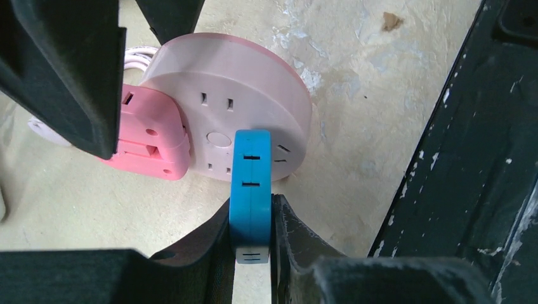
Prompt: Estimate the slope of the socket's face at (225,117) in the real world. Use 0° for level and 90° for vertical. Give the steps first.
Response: Normal (right, down, forward): [-0.18, 0.75, -0.64]
Up: [-0.29, -0.21, -0.93]
Result: 61 degrees

